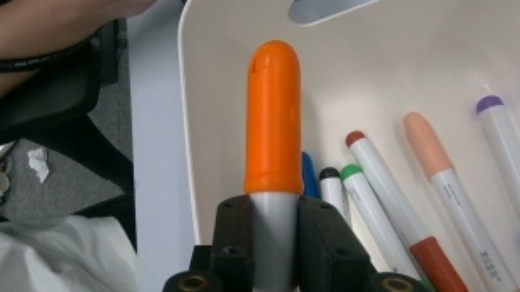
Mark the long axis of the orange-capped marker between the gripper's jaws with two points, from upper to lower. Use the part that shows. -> (273, 40) and (274, 193)
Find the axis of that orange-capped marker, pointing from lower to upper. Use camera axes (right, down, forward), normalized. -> (0.00, -0.94, 0.35)
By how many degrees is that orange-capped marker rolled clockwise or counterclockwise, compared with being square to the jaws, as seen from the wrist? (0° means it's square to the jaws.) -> 1° clockwise.
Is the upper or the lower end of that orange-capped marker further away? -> Upper.
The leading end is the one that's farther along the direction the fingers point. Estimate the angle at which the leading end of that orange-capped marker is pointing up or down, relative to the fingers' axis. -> 60° up.
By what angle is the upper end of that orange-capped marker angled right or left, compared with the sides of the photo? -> 0°.
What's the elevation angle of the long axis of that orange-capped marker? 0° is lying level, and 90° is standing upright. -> 1°.
